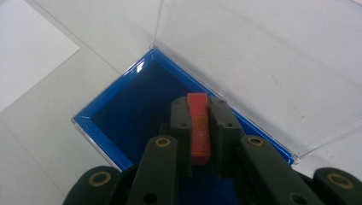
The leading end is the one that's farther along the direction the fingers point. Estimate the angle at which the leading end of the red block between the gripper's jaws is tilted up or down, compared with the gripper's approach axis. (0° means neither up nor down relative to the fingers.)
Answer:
44° up
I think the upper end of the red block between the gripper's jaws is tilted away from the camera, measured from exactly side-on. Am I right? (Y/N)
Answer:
Y
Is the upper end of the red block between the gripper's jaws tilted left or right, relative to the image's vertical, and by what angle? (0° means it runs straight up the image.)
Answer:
4° left
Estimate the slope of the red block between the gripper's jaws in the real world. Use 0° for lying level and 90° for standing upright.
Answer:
7°
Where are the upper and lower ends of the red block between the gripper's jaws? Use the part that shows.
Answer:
column 197, row 92 and column 202, row 164
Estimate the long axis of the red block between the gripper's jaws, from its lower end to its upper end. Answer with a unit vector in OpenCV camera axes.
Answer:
x=-0.02, y=-0.89, z=0.46
